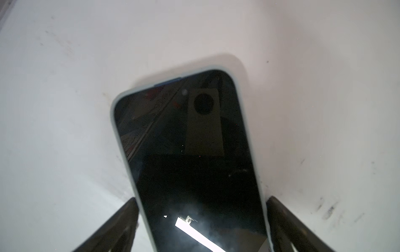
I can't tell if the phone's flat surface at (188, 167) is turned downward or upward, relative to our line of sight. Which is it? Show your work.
Normal (right, down, forward): (-0.03, 0.10, -0.99)
Result: down

